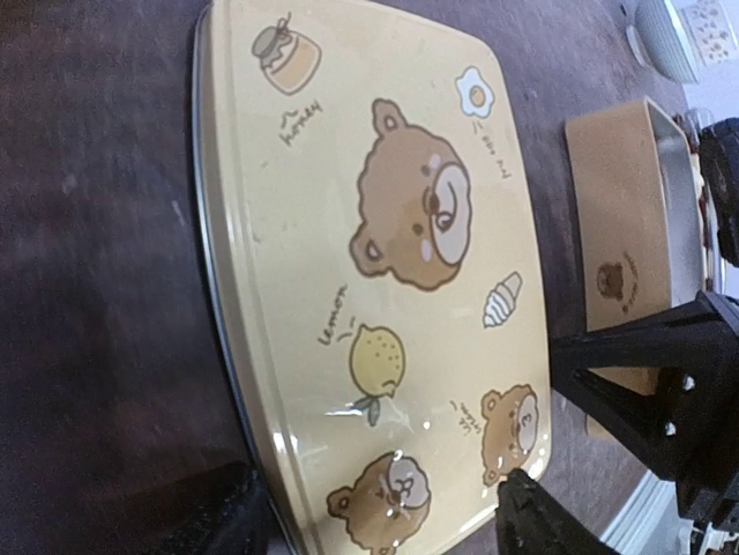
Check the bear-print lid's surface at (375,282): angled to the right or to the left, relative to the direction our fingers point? Right
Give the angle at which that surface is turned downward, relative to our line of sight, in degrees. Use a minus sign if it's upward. -2
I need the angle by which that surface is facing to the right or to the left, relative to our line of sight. 34 degrees right
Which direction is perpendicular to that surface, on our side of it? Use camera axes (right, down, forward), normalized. (0.54, -0.04, -0.84)
